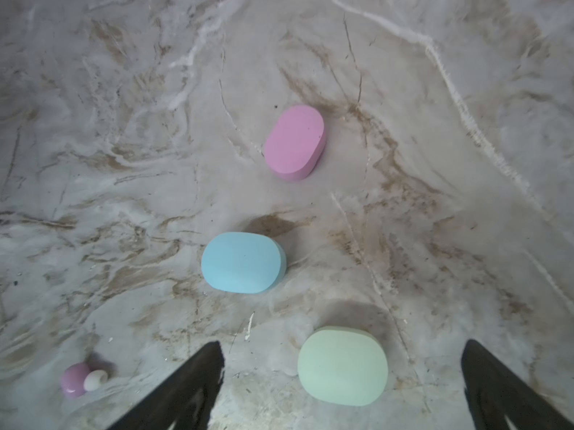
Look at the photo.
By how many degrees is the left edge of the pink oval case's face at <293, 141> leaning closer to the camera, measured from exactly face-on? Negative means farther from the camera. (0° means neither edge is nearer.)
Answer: -17
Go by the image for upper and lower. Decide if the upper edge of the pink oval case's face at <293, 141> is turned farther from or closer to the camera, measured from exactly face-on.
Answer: farther
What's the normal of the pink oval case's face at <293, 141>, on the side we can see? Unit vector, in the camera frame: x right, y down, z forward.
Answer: [-0.29, -0.22, -0.93]
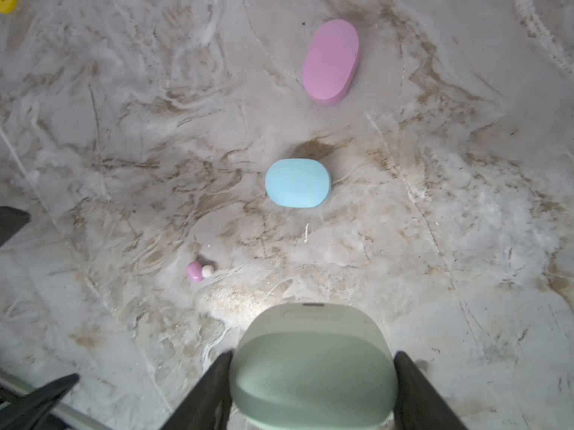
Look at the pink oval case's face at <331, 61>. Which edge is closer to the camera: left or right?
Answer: right
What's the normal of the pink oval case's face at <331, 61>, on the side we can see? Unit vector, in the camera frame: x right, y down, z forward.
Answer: [-0.34, 0.07, -0.94]
